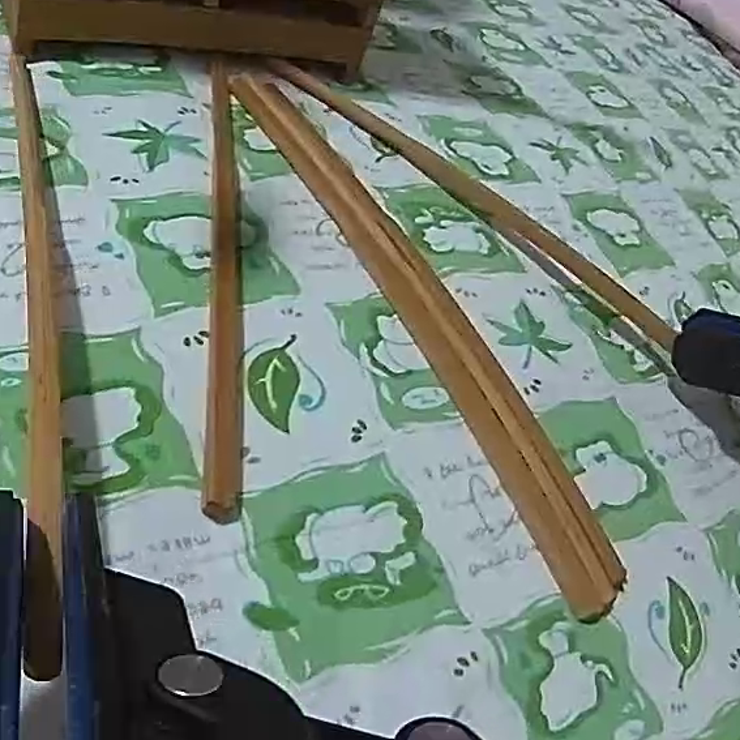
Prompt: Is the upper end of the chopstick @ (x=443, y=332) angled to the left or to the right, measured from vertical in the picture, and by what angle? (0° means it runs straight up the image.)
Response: Left by 34°.

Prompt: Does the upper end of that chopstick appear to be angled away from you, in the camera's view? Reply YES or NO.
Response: YES

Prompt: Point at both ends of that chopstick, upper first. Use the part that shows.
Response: (x=244, y=75) and (x=610, y=608)

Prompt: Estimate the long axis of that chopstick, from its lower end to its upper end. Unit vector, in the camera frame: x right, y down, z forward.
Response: x=-0.49, y=-0.77, z=0.41

